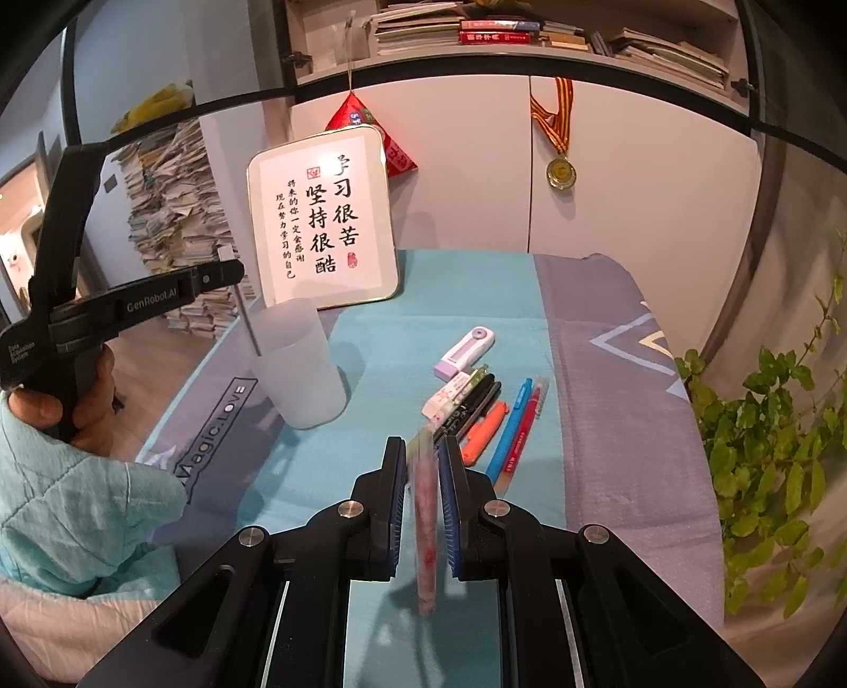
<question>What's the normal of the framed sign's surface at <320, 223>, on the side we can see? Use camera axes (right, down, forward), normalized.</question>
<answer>(0.03, 0.26, -0.96)</answer>
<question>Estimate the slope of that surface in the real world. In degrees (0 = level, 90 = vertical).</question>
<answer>65°.</answer>
